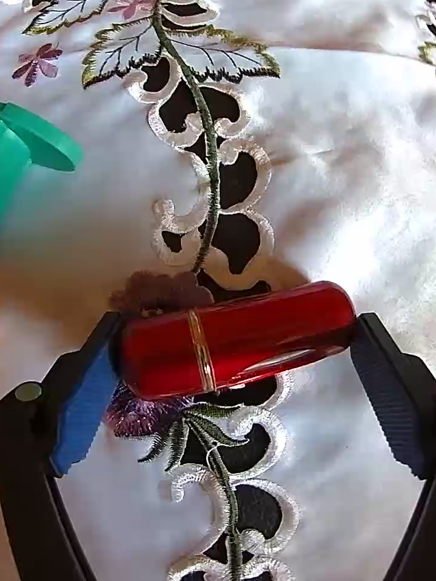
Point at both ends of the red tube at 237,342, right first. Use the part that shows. 354,310 and 119,366
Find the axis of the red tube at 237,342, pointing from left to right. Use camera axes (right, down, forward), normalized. x=0.97, y=-0.21, z=0.11
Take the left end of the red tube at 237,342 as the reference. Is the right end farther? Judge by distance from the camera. Yes.
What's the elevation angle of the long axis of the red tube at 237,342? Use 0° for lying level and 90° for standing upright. 2°.
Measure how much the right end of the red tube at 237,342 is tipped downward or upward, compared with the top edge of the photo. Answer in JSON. {"direction": "up", "degrees": 13}
